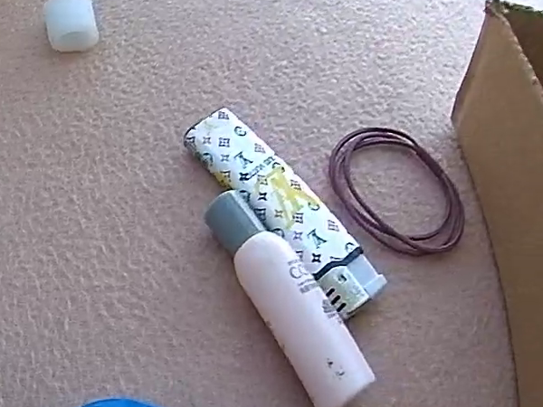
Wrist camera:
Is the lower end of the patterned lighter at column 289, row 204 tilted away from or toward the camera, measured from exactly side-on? Toward
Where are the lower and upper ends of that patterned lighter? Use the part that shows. column 369, row 301 and column 199, row 117
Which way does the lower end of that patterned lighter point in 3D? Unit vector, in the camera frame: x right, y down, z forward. [0.67, 0.67, -0.31]
